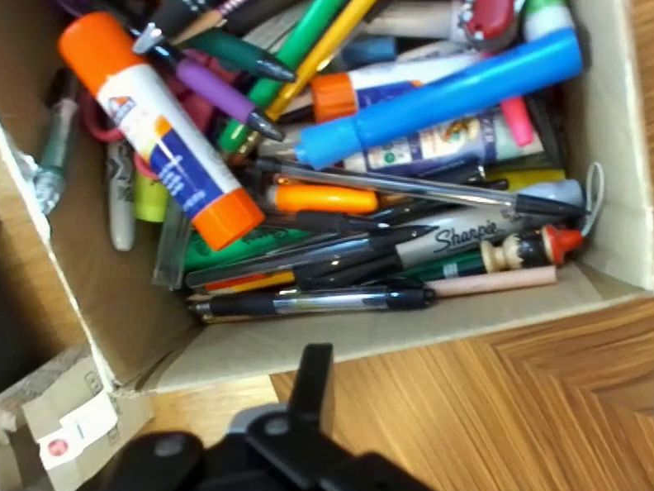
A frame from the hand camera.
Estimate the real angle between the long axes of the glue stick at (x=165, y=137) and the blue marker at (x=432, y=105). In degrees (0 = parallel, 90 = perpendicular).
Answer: 73 degrees
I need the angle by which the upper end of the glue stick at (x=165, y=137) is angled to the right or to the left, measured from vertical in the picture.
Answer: 38 degrees left
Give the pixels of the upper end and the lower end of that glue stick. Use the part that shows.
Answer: (x=75, y=21) and (x=241, y=236)
